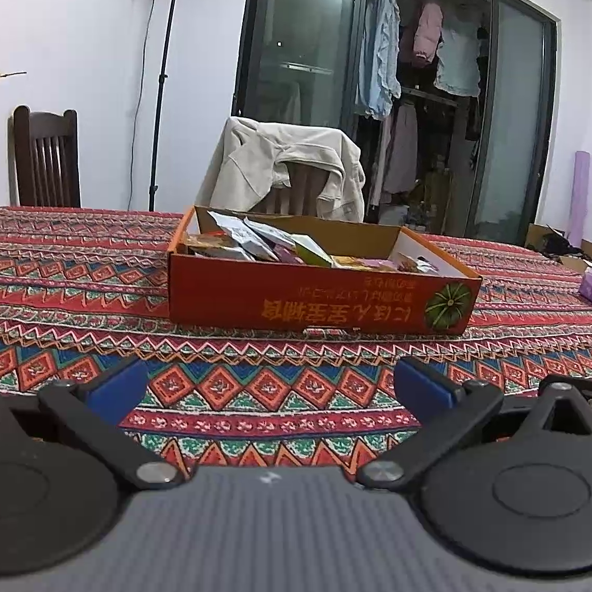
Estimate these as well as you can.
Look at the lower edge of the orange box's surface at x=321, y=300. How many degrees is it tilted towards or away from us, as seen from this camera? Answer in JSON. {"direction": "away", "degrees": 29}
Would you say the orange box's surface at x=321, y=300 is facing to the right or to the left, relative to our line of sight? right
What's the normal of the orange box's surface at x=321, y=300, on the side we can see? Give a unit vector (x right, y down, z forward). (0.15, 0.46, -0.88)
